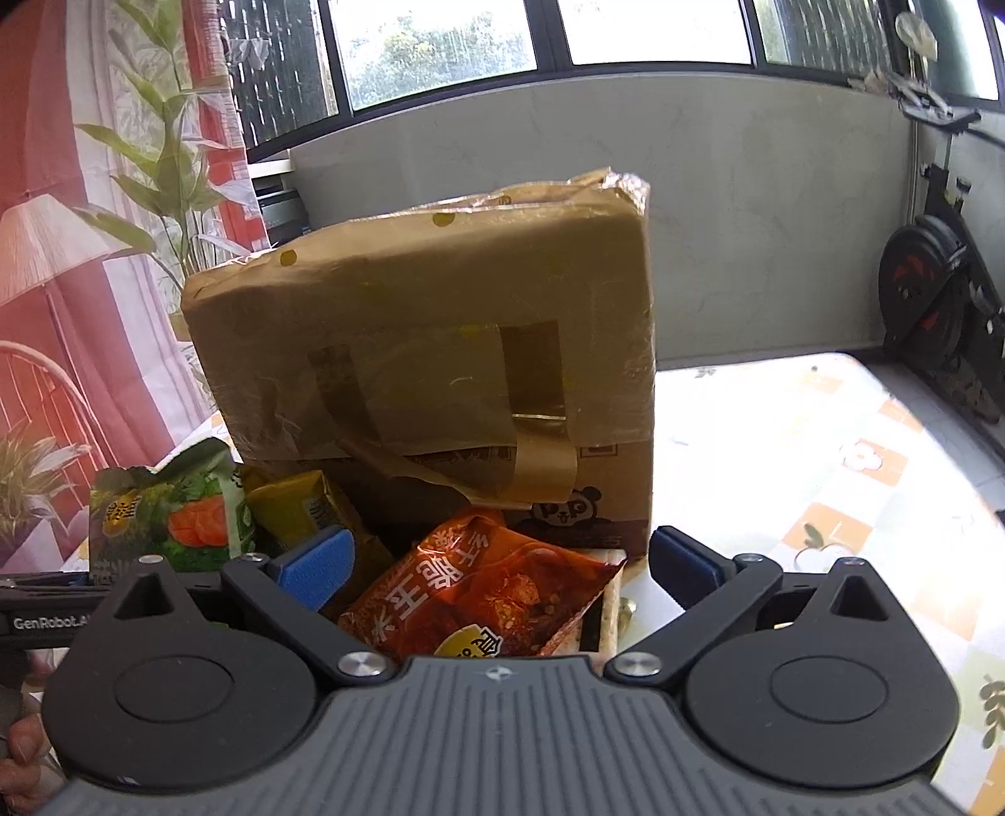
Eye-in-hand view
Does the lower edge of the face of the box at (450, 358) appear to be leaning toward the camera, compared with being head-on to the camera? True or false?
False.
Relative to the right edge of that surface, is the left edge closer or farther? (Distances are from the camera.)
Farther.
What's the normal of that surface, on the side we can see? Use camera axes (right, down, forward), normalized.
x=-0.16, y=0.51, z=-0.85
